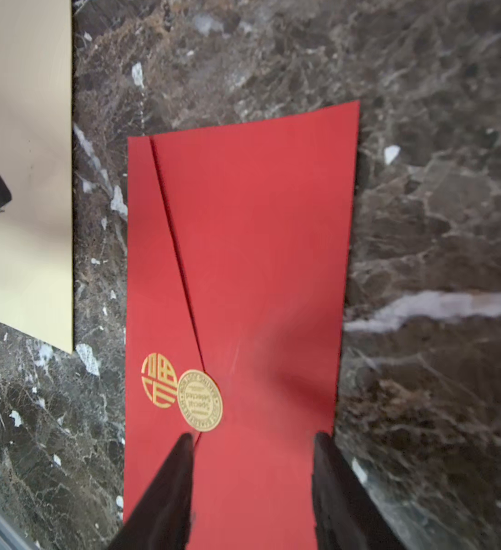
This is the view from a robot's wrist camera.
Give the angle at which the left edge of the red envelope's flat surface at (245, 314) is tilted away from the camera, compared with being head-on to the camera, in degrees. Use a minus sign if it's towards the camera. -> 30
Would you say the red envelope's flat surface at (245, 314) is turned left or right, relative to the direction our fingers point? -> left
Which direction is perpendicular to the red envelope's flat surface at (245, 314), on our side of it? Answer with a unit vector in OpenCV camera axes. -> [-0.48, 0.07, -0.87]
